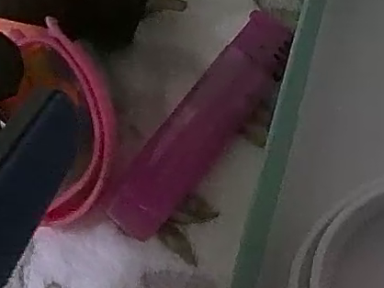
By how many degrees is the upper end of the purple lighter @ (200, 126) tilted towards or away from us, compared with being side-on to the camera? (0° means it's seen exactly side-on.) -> Towards us by 3 degrees.
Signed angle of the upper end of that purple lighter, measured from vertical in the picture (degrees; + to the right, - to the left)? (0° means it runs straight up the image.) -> 38
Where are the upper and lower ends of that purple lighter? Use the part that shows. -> (282, 22) and (119, 228)
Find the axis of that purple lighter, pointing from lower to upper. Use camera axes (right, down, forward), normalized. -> [0.61, -0.79, -0.08]
